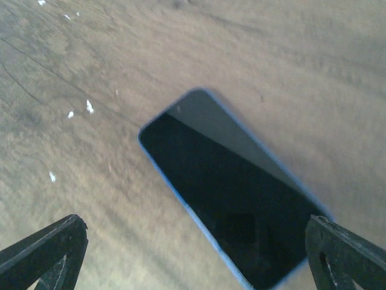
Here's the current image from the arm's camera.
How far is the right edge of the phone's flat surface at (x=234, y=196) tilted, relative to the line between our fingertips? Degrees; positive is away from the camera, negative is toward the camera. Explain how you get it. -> Normal (right, down, forward): x=-0.16, y=-0.34, z=-0.93
Line between the fingertips: x=1.00, y=0.00, z=-0.01
Result: -9
